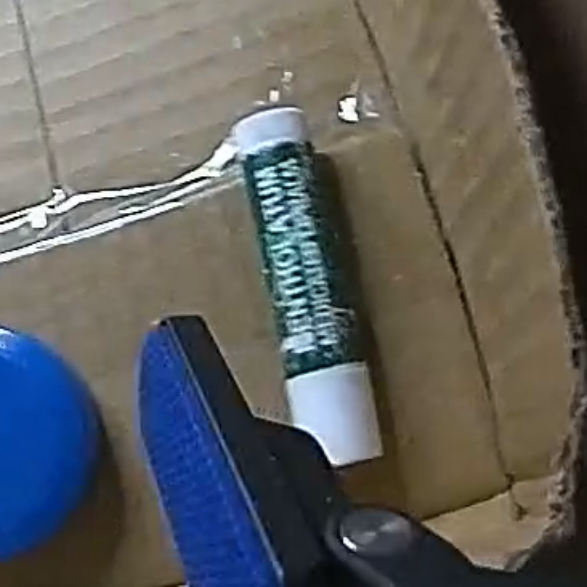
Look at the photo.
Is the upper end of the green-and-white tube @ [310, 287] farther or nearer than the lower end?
Farther
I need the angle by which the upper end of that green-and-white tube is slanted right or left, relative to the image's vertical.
Left by 13°
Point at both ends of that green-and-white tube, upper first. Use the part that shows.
[266, 109] and [346, 465]
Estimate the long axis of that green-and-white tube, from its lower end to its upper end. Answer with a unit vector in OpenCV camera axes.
x=-0.23, y=-0.96, z=0.18
